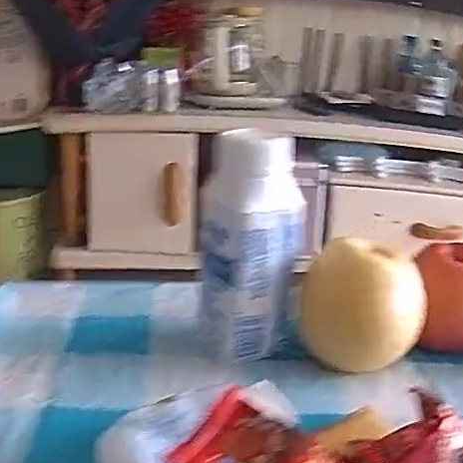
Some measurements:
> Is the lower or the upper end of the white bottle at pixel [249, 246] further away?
Lower
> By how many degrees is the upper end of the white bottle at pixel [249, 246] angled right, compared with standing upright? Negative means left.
3
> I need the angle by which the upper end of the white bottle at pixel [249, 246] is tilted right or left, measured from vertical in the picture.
6 deg right
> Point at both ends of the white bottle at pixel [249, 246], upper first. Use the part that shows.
[261, 130] and [235, 362]
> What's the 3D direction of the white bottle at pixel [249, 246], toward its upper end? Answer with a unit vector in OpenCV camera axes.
[0.10, -0.96, -0.25]
